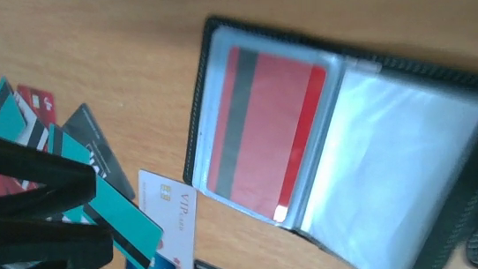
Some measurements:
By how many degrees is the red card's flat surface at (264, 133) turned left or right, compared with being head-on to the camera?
26 degrees left
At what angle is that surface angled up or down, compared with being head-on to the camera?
10 degrees down
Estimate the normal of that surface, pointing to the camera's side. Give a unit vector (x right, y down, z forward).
x=-0.49, y=0.16, z=-0.85
